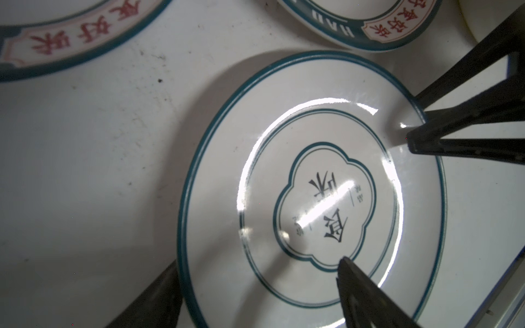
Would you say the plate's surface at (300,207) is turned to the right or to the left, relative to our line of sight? right
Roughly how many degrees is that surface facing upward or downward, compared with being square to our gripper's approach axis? 25 degrees up
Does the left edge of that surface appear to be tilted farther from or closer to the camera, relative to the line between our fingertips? closer
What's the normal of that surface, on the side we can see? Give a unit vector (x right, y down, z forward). (0.32, 0.04, -0.95)
